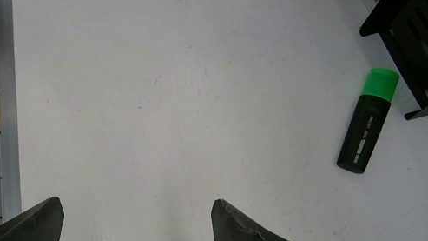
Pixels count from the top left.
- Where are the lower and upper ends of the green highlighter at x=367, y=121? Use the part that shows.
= x=349, y=171 and x=387, y=68
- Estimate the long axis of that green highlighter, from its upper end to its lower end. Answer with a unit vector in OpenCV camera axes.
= x=-0.38, y=0.86, z=-0.35
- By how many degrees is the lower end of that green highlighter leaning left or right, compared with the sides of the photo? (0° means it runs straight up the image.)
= Left by 20 degrees.
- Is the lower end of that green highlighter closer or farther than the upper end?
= Closer.
